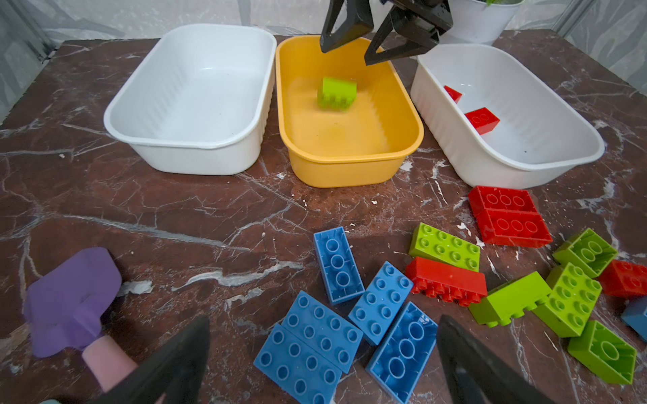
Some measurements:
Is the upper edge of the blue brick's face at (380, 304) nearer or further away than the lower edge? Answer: Further away.
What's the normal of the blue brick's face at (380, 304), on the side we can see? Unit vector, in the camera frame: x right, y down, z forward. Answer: x=0.06, y=-0.54, z=-0.84
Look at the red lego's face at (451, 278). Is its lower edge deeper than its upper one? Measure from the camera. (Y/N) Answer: N
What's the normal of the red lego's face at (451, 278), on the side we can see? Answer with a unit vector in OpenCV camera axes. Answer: x=0.07, y=-0.53, z=-0.84
